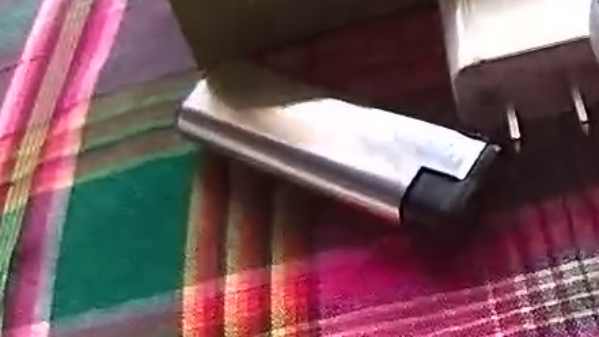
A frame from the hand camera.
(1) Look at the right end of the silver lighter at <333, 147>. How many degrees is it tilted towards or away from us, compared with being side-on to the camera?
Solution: 38° towards
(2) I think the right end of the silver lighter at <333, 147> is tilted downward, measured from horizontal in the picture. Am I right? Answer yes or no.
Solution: yes
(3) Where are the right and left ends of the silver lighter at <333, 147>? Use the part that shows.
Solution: <485, 197> and <183, 95>
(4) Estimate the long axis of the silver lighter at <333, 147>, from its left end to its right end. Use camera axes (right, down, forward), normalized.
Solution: [0.75, 0.26, -0.61]
